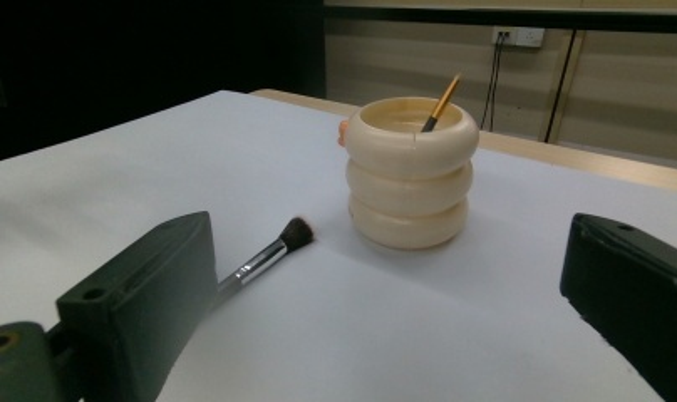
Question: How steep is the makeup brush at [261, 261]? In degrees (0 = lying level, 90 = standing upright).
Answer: 3°

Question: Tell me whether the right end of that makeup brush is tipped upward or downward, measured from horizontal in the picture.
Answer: up

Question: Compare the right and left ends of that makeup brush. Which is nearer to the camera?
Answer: left

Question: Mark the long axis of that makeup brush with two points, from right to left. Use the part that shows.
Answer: [309, 225] and [209, 301]

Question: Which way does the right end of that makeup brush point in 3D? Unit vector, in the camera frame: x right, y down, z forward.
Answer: x=0.64, y=-0.48, z=0.59

